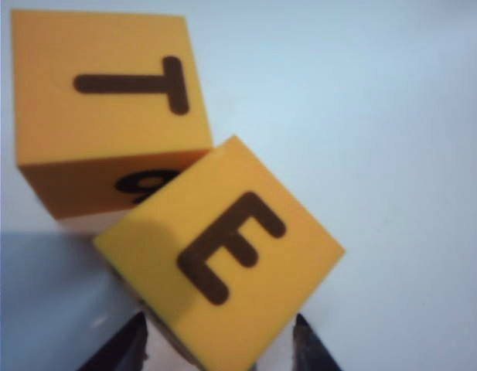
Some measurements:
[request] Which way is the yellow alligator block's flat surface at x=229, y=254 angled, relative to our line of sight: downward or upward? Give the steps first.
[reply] Normal (right, down, forward): (0.27, -0.34, -0.90)
Result: up
